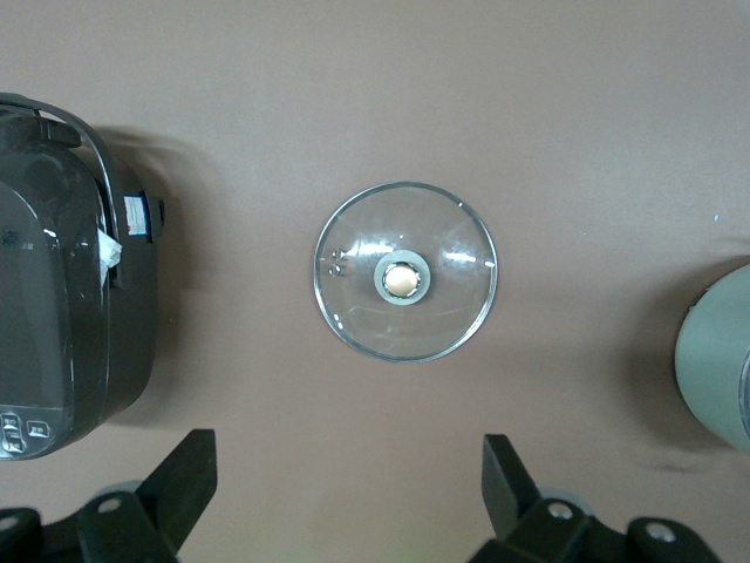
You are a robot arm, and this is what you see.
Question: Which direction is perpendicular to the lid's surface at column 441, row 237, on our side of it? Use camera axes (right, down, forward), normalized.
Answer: x=-0.08, y=0.12, z=-0.99

